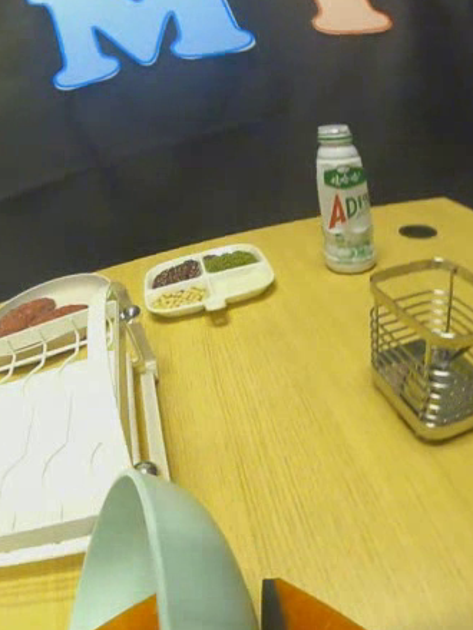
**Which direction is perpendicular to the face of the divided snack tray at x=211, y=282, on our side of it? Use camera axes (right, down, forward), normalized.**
[-0.22, -0.82, -0.53]

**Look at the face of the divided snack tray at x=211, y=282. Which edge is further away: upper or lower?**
the upper edge

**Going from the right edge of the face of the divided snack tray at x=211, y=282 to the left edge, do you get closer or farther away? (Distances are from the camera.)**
farther away

